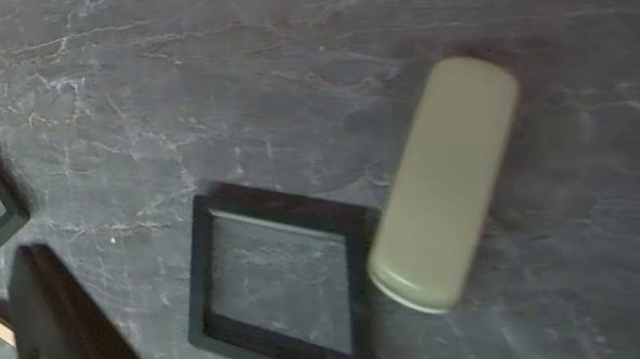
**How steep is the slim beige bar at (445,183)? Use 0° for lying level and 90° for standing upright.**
2 deg.

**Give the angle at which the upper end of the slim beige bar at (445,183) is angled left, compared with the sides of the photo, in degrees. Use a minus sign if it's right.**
-14

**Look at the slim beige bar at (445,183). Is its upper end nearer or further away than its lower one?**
Further away.

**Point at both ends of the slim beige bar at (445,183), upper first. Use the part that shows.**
(476,59) and (413,308)

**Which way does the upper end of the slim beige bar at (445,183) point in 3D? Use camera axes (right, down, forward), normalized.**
(0.32, -0.92, 0.24)

